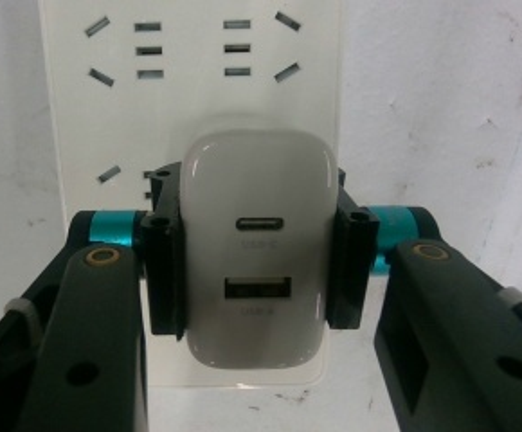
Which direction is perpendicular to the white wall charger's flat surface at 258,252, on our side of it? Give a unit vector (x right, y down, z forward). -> [0.11, 0.23, -0.97]
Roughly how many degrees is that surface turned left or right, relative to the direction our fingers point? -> Left by 1 degree.
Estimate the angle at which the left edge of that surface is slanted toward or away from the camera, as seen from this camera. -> Toward by 6 degrees.
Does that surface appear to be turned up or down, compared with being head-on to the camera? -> Down.
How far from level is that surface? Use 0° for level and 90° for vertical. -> 0 degrees.
